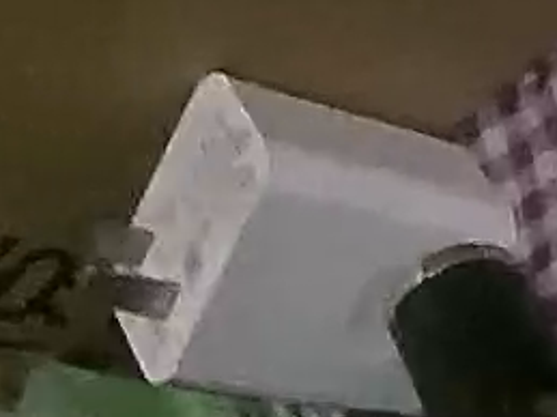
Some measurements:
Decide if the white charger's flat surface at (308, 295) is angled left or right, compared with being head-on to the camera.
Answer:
right
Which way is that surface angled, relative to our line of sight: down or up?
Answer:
down
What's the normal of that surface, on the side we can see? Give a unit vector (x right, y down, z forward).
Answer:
[0.32, 0.56, -0.76]
